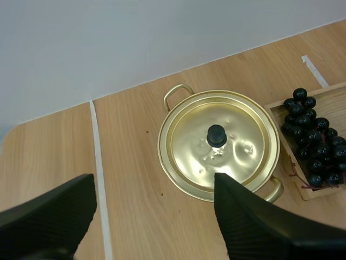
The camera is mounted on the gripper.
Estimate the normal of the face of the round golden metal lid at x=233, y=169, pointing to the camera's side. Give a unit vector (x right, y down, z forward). x=-0.20, y=-0.41, z=-0.89
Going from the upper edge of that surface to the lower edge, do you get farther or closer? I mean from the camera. closer
